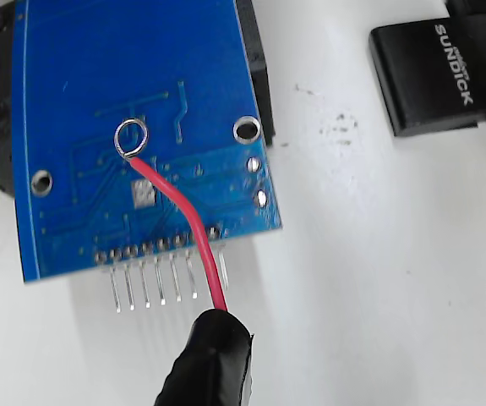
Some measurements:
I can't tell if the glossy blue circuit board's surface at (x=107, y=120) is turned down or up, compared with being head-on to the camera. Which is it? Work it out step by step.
Normal (right, down, forward): x=-0.10, y=-0.24, z=-0.96
Result: up

